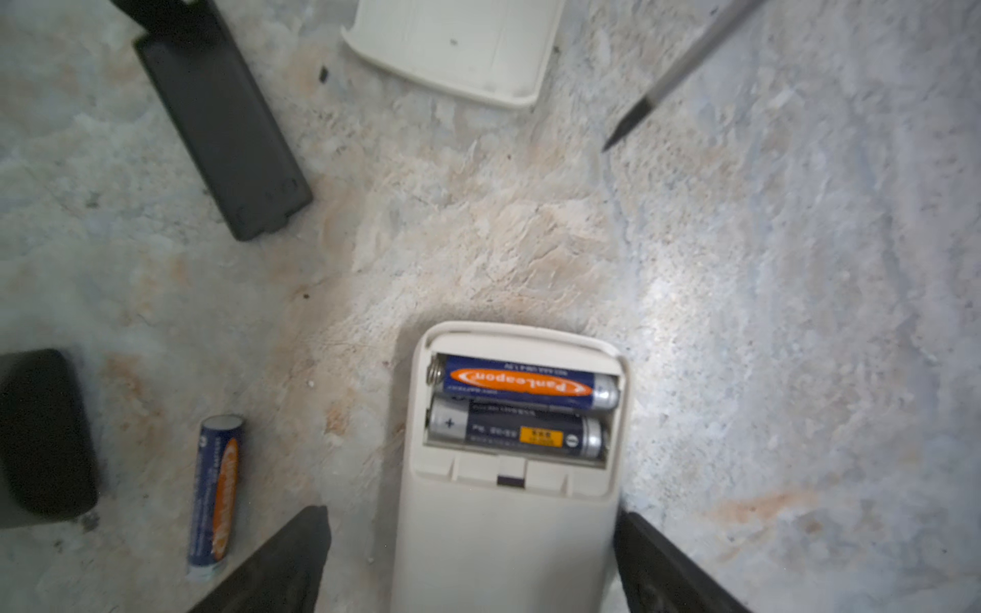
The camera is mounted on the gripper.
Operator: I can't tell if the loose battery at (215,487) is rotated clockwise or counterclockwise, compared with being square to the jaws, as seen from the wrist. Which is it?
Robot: CW
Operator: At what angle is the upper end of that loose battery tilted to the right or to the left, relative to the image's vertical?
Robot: right by 6 degrees
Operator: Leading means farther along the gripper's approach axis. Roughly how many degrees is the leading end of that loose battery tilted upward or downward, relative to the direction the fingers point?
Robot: up by 70 degrees
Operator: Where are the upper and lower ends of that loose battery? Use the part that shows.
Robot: (223,415) and (207,569)
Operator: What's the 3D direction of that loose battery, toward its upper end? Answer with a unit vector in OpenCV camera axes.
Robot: [0.19, -0.98, -0.05]
